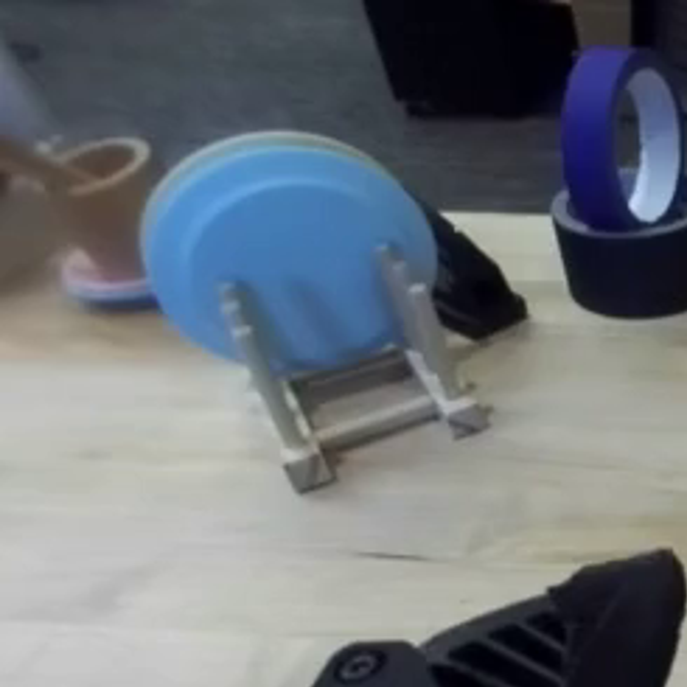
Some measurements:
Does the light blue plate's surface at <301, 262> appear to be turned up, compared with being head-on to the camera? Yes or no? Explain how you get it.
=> Normal (right, down, forward): x=0.27, y=0.51, z=-0.82
Result: No
